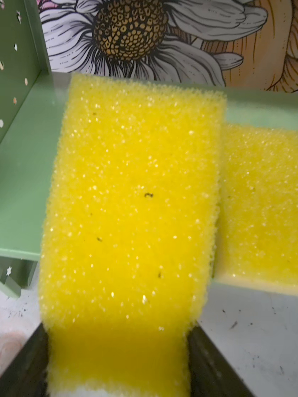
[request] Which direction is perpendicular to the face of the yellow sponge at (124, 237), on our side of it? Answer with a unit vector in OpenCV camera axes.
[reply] x=0.09, y=-0.19, z=-0.98
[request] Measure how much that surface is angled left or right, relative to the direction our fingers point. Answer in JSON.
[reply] {"direction": "left", "degrees": 3}
